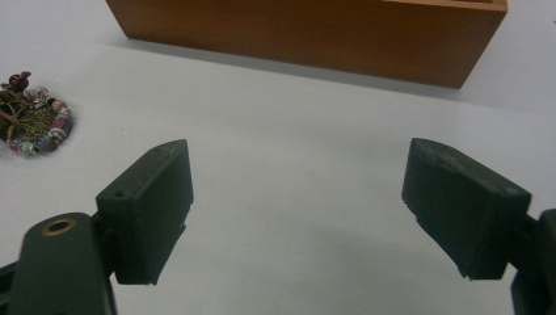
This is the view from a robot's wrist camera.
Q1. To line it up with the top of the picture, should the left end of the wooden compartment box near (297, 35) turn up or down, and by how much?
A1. turn it down by 4°

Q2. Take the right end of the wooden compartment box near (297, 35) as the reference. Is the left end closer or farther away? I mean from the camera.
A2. farther away

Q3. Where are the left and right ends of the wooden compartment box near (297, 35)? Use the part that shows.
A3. (110, 21) and (492, 51)

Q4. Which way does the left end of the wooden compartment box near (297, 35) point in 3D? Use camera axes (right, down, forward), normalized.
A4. (-0.95, -0.19, 0.27)

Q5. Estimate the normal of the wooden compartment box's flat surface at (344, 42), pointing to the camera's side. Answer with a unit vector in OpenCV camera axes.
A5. (-0.31, 0.79, -0.53)

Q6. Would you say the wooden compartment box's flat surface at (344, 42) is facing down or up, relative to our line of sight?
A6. down

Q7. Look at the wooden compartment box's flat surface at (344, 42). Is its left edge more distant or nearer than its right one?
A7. more distant

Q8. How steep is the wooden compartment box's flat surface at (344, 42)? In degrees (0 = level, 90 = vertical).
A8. 90°

